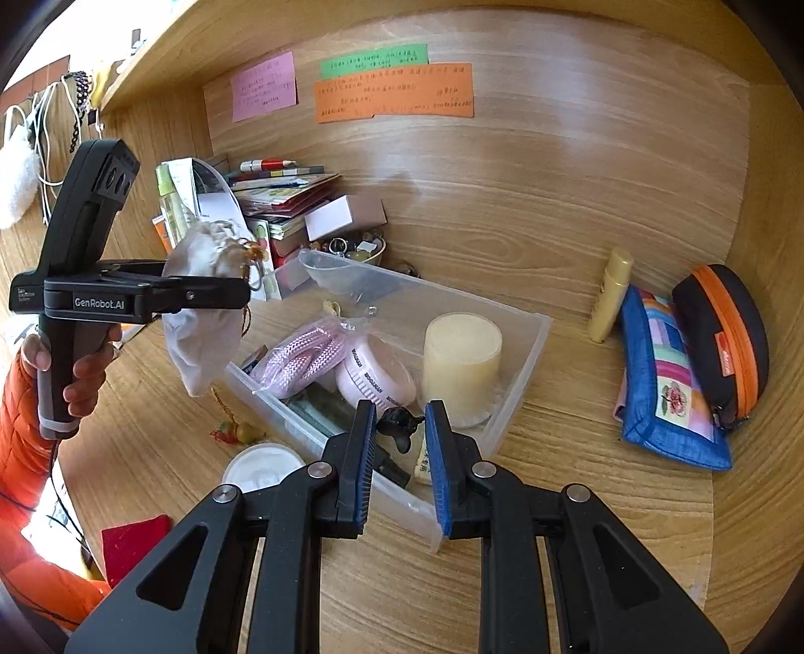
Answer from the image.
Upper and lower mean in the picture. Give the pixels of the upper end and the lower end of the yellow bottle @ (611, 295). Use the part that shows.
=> (624, 249) and (594, 341)
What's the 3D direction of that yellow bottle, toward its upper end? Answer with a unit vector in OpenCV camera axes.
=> x=-0.07, y=-0.77, z=-0.63
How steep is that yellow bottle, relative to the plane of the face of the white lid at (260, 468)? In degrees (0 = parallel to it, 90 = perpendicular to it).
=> 89°.
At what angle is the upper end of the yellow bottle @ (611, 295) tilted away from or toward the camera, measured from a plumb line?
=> 2° toward the camera.
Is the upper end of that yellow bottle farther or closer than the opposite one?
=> Closer.
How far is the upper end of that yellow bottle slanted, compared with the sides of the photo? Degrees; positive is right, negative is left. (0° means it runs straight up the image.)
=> 18
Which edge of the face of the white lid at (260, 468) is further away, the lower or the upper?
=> The upper edge.
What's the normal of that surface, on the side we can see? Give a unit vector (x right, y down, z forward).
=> x=-0.05, y=-0.78, z=-0.62
